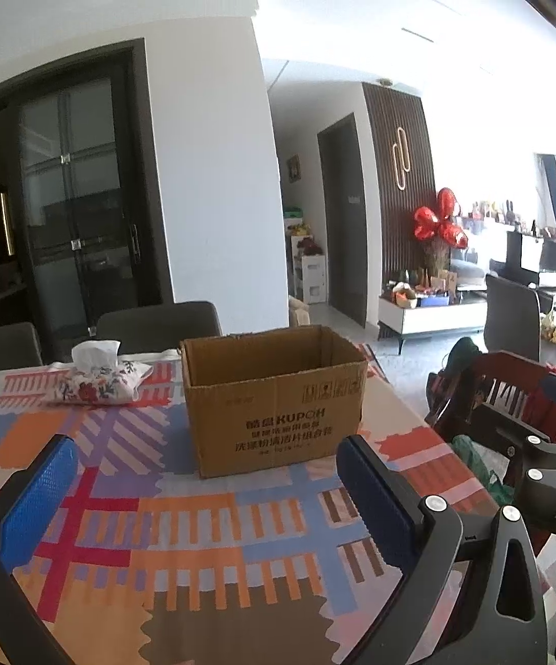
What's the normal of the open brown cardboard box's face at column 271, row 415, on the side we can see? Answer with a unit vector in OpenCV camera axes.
x=0.28, y=0.36, z=-0.89

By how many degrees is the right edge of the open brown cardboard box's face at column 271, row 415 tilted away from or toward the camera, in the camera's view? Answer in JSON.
{"direction": "away", "degrees": 18}

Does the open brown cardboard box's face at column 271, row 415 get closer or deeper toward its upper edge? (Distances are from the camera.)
Closer

